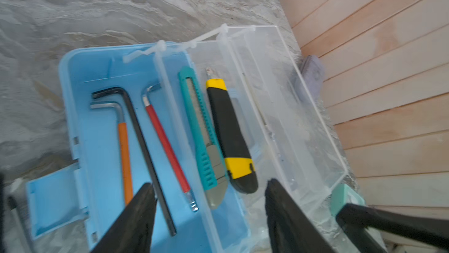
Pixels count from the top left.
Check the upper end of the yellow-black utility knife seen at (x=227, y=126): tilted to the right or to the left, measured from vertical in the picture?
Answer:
Left.
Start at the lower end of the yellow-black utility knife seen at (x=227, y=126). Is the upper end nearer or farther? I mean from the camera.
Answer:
Farther.
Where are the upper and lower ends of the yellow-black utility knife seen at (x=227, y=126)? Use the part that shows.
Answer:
(x=209, y=67) and (x=248, y=194)
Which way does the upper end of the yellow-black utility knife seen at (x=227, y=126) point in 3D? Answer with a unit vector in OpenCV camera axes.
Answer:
(-0.31, -0.94, 0.14)
